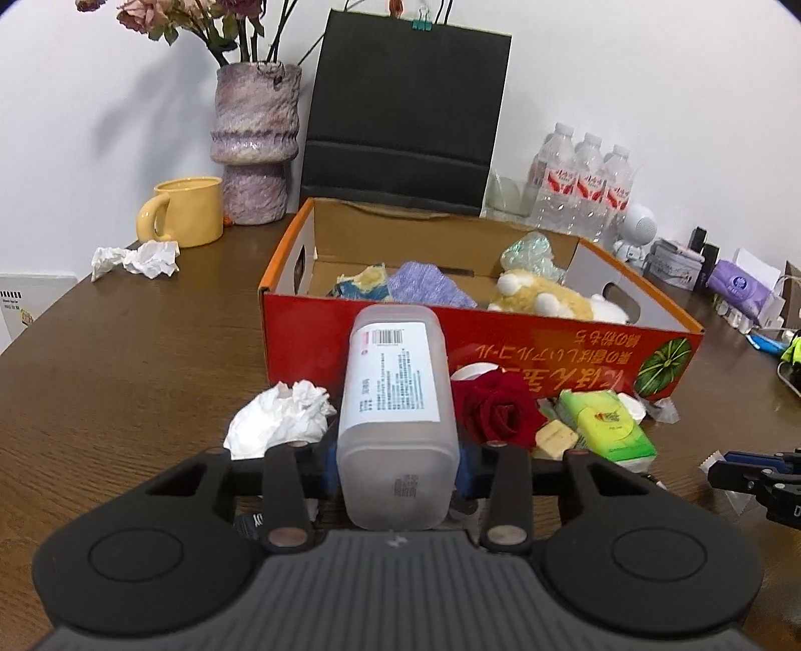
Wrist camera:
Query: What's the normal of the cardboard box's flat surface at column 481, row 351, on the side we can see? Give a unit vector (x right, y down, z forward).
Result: x=0.10, y=0.56, z=-0.82
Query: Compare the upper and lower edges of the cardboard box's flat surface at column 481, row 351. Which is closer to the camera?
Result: Upper.
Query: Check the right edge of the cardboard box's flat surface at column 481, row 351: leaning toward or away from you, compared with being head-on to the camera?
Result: Away.
